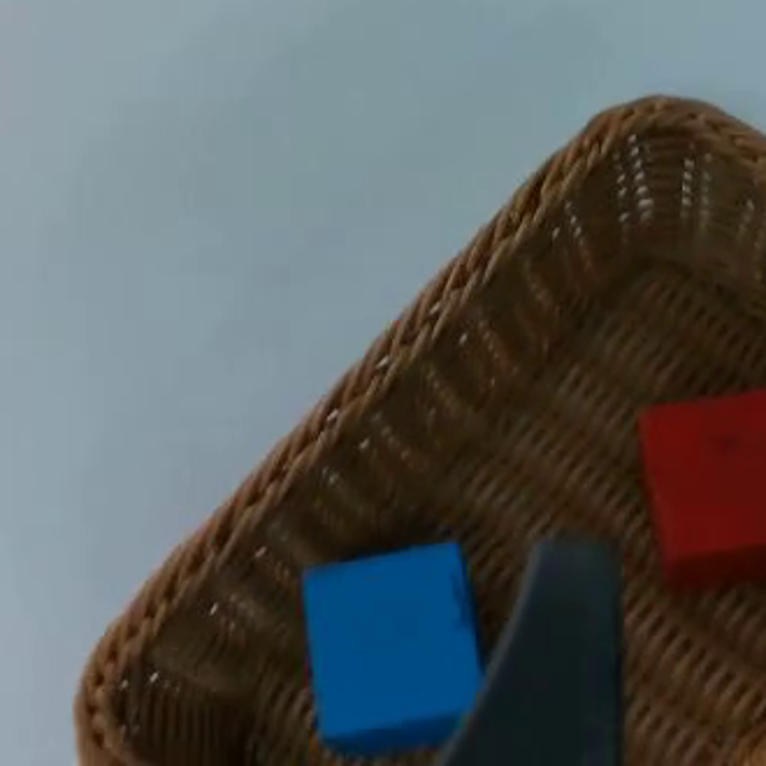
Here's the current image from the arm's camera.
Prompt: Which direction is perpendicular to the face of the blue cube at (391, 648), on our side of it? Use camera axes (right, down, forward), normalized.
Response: [-0.13, -0.34, -0.93]

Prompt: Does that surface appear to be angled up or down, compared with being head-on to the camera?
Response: up

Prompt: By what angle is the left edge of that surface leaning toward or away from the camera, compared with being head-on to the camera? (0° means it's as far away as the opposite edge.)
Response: 7 deg away

